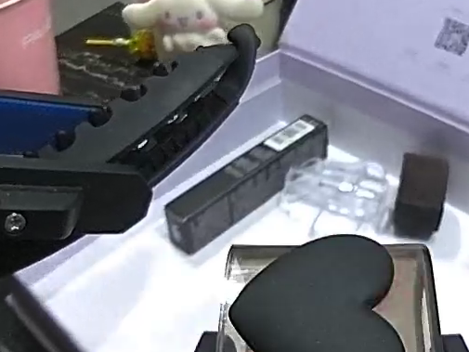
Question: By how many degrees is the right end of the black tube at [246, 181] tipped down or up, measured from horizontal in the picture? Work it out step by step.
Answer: Ends: right [322, 122]; left [171, 242]
Result: Up by 38°.

